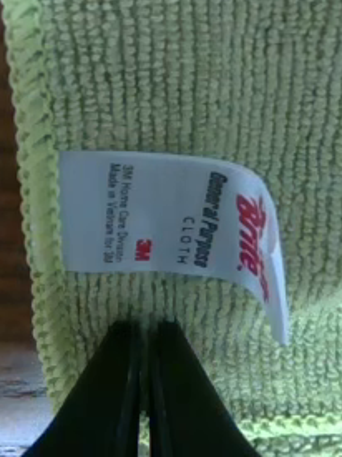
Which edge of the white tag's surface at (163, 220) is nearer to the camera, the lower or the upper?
upper
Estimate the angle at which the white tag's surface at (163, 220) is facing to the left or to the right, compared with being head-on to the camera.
2° right
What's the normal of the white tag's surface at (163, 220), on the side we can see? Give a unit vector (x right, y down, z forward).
(0.05, 0.38, -0.92)
